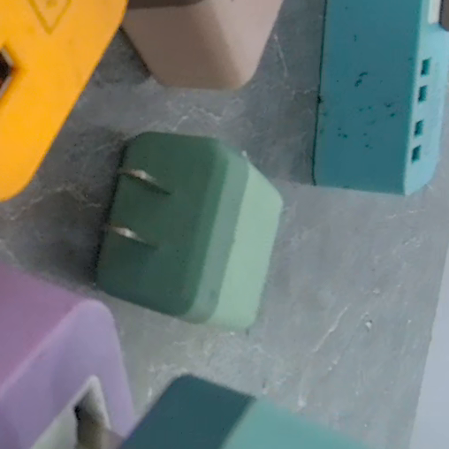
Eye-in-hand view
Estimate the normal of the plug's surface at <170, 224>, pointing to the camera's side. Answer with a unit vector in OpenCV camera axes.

x=-0.30, y=-0.17, z=-0.94

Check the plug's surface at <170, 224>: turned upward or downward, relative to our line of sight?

Up

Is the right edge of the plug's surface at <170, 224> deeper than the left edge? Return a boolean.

False

